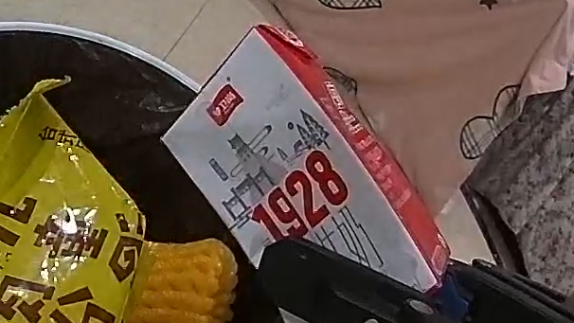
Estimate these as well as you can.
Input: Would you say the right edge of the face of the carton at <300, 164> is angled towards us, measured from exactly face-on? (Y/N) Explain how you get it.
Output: Normal (right, down, forward): [-0.37, 0.14, -0.92]
Result: Y
